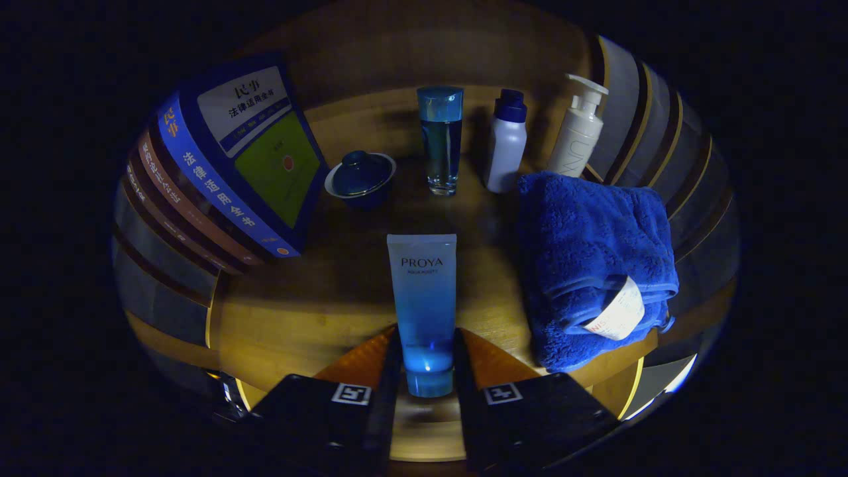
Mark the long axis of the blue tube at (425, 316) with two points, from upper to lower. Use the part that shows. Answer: (422, 233) and (428, 397)
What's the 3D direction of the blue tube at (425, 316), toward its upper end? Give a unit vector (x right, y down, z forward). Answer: [-0.02, -0.99, -0.10]
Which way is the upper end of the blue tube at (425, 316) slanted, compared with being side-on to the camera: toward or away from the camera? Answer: toward
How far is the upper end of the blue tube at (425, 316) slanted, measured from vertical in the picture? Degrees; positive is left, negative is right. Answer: 2
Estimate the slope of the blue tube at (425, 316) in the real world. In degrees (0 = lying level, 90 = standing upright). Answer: 36 degrees
